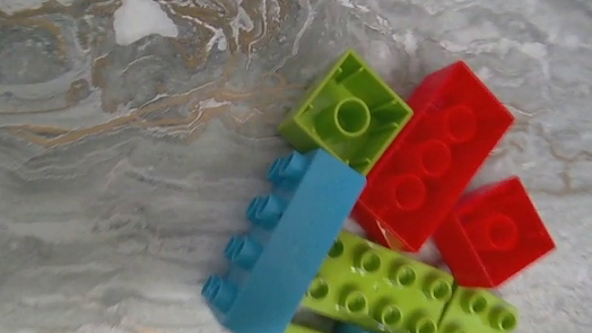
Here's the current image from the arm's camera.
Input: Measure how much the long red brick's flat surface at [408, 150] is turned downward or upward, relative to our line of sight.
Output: 5° up
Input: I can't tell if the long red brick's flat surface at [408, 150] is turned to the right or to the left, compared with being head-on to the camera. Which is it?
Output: right
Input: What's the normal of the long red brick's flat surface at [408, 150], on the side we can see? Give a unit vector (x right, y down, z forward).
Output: (0.33, -0.06, -0.94)
